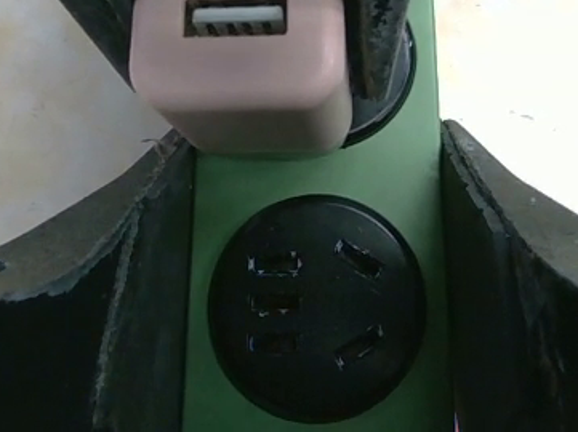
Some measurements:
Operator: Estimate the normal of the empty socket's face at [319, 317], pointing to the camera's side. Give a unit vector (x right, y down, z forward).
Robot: [-0.04, -0.06, -1.00]
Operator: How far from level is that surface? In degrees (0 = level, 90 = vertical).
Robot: 7°
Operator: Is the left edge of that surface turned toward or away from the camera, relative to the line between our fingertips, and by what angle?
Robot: 0°
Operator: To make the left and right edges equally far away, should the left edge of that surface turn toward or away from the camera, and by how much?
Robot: 0°
